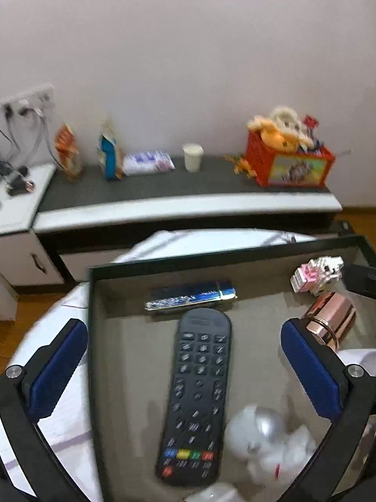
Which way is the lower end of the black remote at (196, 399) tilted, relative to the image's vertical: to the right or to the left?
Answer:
To the left.
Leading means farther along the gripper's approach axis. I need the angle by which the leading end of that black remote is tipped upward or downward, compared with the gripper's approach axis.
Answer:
40° upward.
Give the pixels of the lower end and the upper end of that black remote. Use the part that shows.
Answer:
(179, 487) and (209, 308)
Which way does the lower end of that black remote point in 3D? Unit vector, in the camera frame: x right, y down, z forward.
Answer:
[-0.15, 0.81, -0.57]
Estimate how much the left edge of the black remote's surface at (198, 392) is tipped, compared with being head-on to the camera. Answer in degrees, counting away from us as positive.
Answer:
-5
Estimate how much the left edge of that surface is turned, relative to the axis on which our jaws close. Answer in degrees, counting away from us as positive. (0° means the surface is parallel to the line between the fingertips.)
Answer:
0
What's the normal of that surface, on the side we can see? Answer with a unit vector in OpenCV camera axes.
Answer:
[0.03, -0.57, -0.82]
